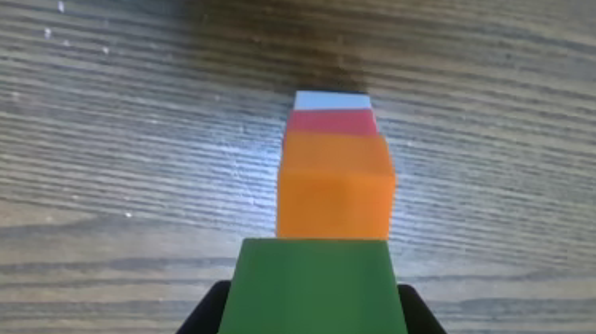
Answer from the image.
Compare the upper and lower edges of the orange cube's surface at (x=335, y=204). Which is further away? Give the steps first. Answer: Normal (right, down, forward): x=-0.10, y=0.26, z=-0.96
Result: Lower.
